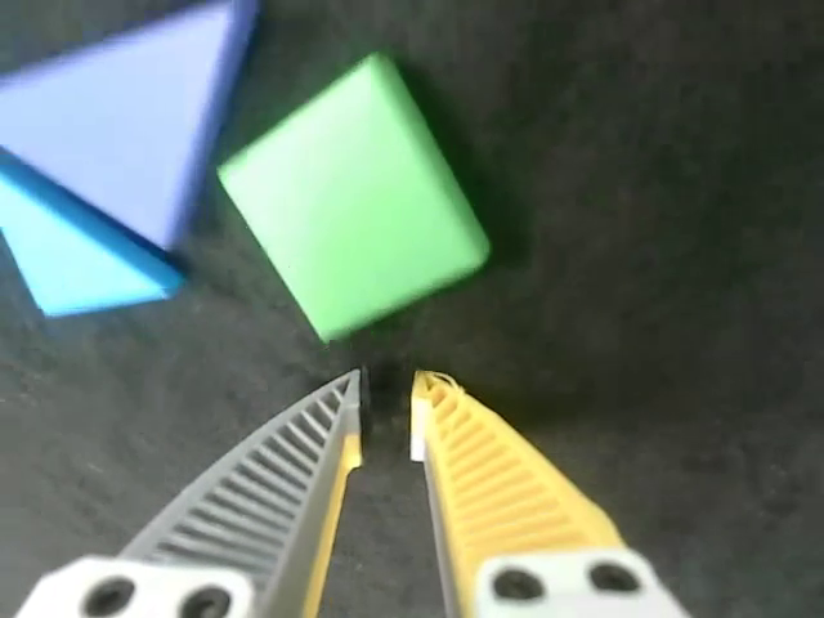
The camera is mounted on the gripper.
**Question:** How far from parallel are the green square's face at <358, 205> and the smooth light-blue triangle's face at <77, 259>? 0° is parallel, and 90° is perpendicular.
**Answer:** 2 degrees

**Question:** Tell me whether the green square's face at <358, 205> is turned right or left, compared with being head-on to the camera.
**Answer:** Left

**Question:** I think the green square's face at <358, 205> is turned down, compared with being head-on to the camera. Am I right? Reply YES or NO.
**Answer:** YES

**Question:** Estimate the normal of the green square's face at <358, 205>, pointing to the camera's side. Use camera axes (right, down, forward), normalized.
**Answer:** [-0.26, 0.39, -0.88]

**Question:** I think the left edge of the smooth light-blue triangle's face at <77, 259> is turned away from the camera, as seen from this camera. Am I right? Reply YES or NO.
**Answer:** YES

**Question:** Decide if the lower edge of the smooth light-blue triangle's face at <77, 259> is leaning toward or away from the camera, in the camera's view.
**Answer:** Away

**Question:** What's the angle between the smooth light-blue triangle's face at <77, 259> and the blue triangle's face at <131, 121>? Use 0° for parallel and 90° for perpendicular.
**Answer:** 1 degree

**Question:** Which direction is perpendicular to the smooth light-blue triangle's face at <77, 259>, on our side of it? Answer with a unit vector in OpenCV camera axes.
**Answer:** [-0.29, 0.39, -0.87]

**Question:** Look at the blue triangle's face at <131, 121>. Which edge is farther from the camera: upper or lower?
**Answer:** Lower

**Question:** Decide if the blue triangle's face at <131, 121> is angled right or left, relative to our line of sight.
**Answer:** Left

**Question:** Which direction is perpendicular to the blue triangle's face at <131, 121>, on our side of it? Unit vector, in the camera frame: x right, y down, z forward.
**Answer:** [-0.28, 0.38, -0.88]

